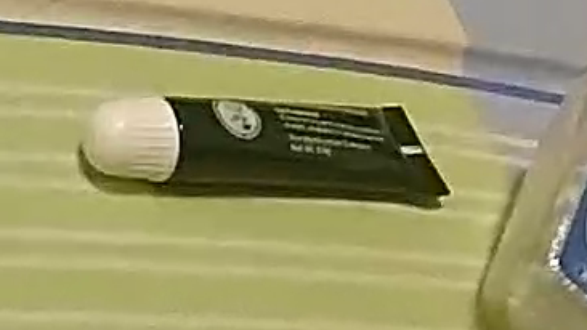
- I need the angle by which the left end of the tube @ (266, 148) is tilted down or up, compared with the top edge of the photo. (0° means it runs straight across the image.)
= 5 degrees up
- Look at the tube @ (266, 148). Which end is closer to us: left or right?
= Left
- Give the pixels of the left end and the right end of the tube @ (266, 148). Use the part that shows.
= (82, 135) and (447, 166)
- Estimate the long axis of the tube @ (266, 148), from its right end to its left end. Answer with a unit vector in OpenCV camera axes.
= (-0.81, -0.04, -0.59)
